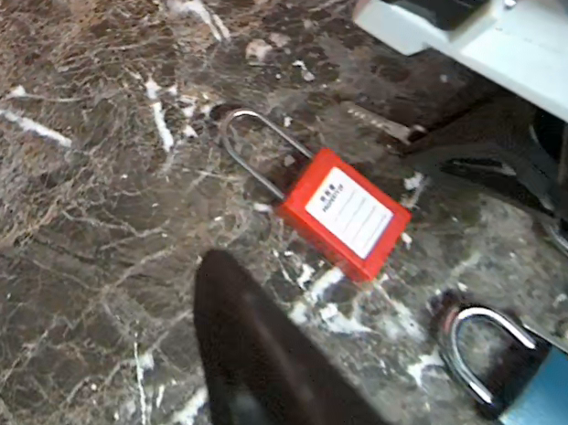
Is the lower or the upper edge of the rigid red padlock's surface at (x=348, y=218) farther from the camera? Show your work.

Normal (right, down, forward): (0.28, -0.16, -0.95)
Result: Upper

